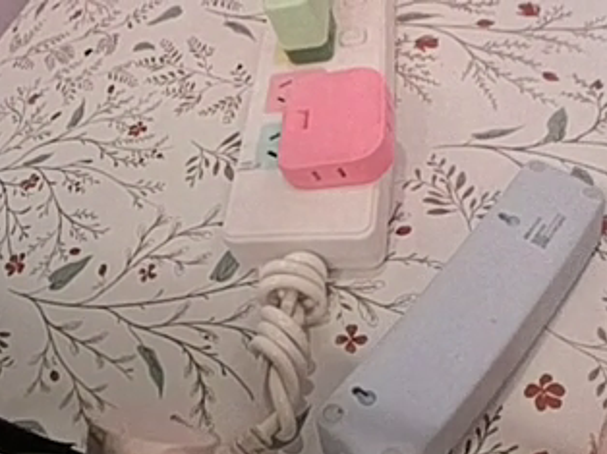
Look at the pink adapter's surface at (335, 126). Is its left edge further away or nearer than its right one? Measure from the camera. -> further away
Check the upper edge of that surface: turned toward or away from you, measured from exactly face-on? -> away
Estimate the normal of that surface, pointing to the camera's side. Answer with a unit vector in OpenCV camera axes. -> [-0.40, -0.55, -0.74]
